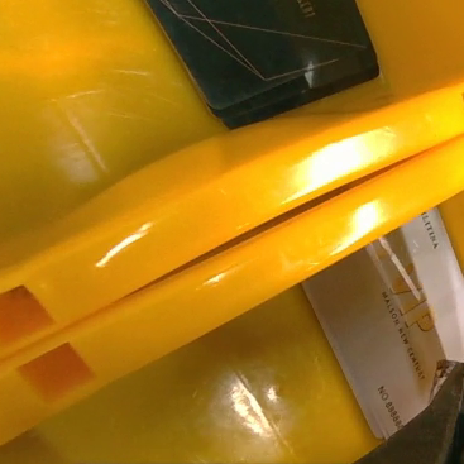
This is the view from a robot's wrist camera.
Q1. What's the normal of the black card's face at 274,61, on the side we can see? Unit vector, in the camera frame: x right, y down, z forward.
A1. (0.23, 0.04, -0.97)

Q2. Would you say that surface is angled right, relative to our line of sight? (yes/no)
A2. Yes.

